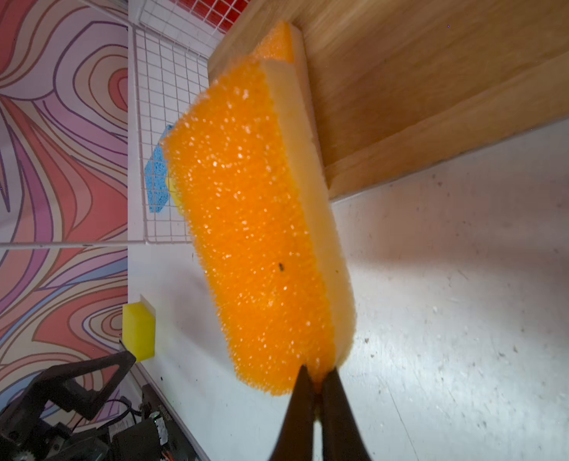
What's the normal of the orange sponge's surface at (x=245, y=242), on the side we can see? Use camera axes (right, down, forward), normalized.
x=-0.63, y=0.26, z=-0.73
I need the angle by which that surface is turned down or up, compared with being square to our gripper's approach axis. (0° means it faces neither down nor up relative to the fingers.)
Up by 9°.
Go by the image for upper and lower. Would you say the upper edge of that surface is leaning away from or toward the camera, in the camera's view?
Toward.
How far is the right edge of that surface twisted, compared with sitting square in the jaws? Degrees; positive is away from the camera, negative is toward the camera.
-33
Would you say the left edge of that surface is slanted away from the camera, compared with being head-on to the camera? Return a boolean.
True
